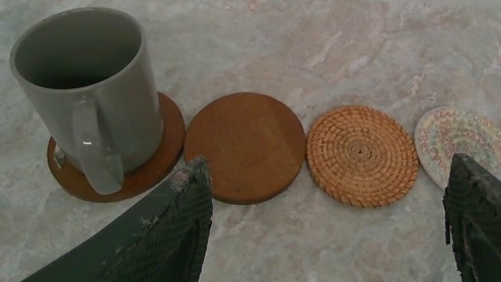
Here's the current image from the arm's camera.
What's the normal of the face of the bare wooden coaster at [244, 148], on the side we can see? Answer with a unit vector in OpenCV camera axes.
(0.00, -0.51, -0.86)
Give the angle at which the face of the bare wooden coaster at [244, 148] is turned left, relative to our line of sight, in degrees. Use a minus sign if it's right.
1
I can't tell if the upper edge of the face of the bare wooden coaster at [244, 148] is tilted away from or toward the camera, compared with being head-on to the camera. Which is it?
Away.
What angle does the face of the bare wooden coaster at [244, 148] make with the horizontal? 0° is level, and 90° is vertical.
1 degree.
